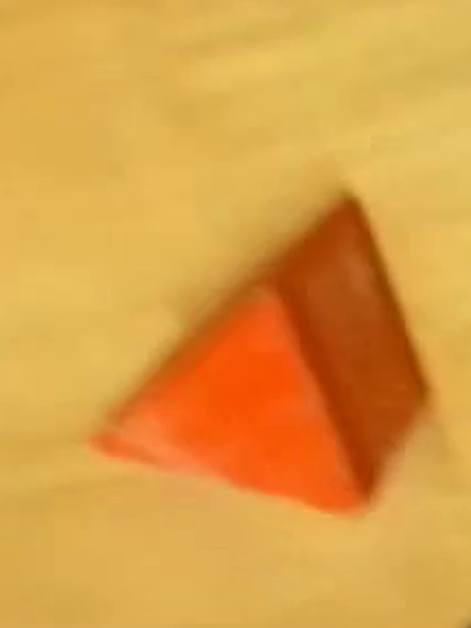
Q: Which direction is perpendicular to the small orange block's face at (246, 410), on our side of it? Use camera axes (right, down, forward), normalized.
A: [-0.34, 0.46, -0.82]
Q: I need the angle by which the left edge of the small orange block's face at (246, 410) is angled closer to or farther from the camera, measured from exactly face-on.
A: farther from the camera by 22°
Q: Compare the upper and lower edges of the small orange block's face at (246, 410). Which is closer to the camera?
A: the upper edge
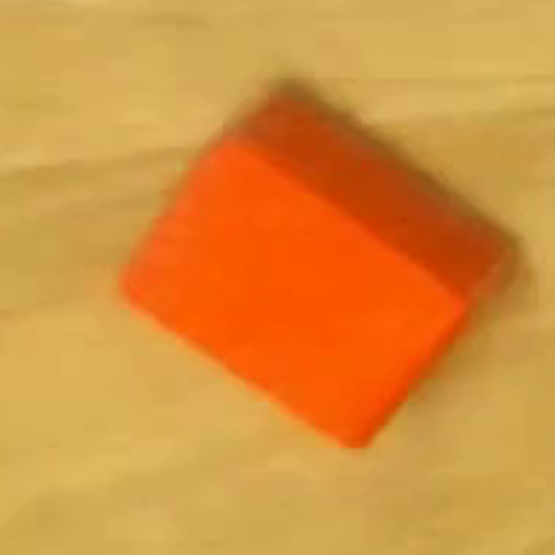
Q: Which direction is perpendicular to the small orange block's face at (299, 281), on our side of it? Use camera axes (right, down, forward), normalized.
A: [-0.38, 0.38, -0.84]
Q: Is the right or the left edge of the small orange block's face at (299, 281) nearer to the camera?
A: the right edge
